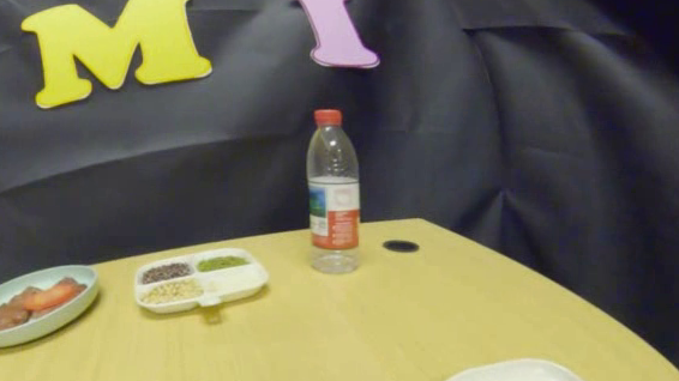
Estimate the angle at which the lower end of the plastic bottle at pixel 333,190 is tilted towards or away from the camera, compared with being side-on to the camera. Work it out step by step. Ends: lower 333,272; upper 327,109
Axis, upper to lower (right, down, forward): (-0.01, 1.00, 0.06)
Result: 4 degrees away
